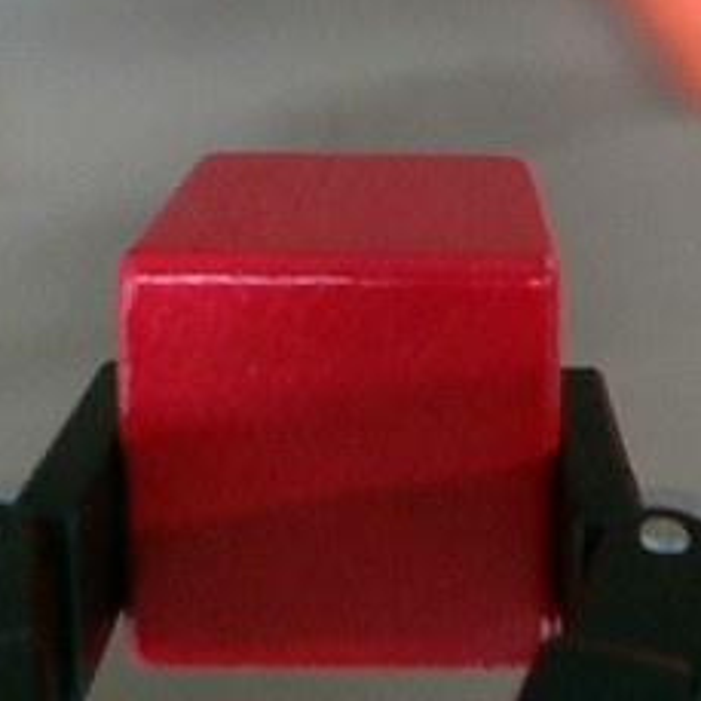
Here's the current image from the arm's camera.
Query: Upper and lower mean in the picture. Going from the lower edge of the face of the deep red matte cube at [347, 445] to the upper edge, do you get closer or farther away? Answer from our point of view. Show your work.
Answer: Normal (right, down, forward): [-0.06, 0.39, -0.92]
Result: Closer
